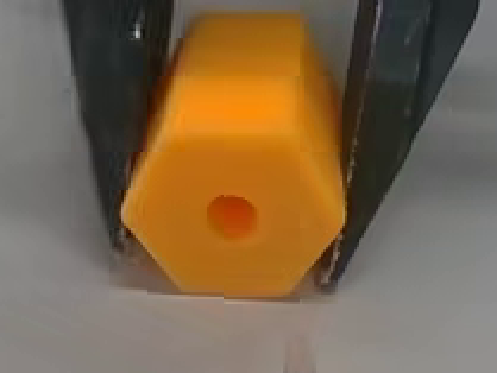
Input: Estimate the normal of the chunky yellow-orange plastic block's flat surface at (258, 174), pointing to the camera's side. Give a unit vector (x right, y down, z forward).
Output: x=-0.11, y=0.60, z=-0.79
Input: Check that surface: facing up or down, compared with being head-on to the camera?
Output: Down
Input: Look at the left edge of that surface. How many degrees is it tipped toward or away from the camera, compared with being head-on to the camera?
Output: Away by 7 degrees
